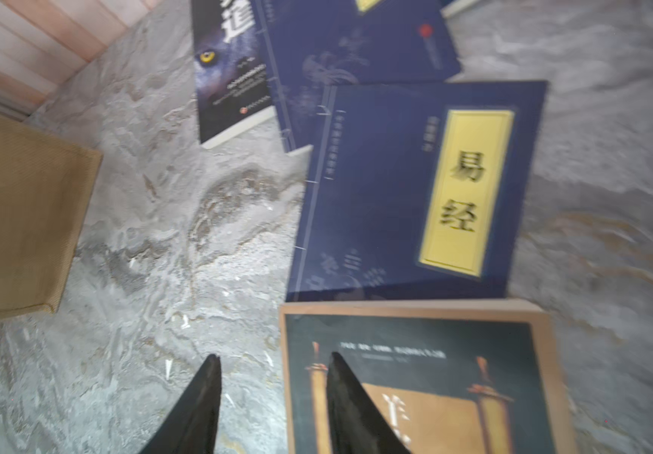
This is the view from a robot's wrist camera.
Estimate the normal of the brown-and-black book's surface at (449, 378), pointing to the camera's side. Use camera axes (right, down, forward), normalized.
(-0.32, -0.06, -0.95)
